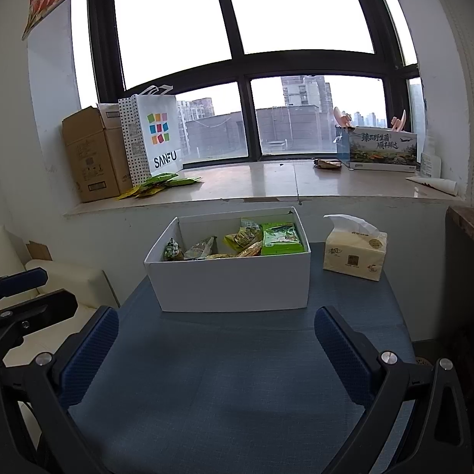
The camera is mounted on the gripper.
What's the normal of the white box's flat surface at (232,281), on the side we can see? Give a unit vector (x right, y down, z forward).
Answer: (-0.07, 0.46, -0.89)
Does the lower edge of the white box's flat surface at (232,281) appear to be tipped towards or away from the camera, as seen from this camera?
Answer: away from the camera
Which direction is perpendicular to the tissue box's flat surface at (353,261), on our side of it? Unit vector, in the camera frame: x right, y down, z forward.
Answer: (-0.56, 0.42, -0.71)
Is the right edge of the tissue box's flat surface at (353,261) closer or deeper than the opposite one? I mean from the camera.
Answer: closer
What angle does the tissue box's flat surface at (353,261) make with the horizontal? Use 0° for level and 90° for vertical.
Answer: 89°
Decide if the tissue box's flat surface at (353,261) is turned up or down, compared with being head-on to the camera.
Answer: down
